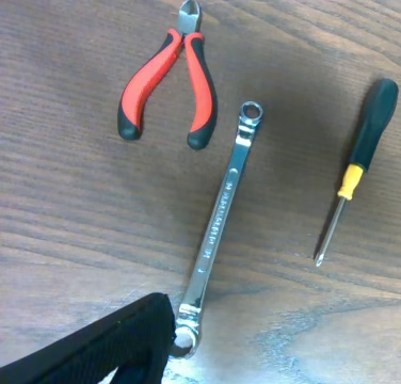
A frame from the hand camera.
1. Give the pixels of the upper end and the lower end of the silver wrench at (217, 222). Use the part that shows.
(256, 103) and (174, 357)
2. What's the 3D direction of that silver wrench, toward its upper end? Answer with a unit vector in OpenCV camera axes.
x=0.30, y=-0.94, z=0.15
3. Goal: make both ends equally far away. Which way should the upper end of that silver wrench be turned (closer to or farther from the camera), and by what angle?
Turn it closer to the camera by 6 deg.
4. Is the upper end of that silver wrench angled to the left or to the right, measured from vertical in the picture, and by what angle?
To the right by 18 deg.
